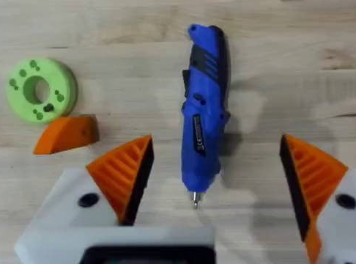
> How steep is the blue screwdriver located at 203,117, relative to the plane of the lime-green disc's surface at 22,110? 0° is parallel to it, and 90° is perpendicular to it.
3°
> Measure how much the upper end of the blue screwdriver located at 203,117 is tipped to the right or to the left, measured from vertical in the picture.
4° right
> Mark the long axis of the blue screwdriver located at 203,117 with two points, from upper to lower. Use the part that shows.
210,25 and 196,208
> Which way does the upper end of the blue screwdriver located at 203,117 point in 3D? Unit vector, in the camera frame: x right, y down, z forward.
(0.07, -1.00, -0.04)
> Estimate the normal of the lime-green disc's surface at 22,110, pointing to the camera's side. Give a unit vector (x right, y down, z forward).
(-0.19, 0.08, -0.98)
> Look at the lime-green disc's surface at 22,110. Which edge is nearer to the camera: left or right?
right
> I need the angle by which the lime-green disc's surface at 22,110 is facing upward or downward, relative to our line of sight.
1° down
